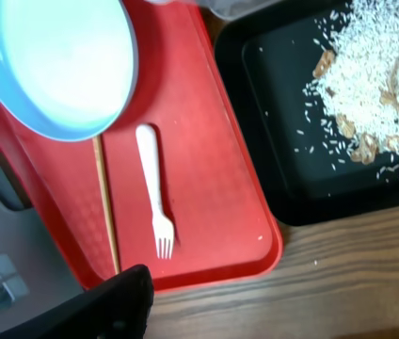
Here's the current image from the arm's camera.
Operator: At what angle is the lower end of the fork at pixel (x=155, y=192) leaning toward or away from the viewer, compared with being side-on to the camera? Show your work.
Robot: Ends: lower (x=167, y=259); upper (x=143, y=124)
Axis, upper to lower (right, down, forward): (0.12, 0.95, 0.30)
Result: Away by 21°.
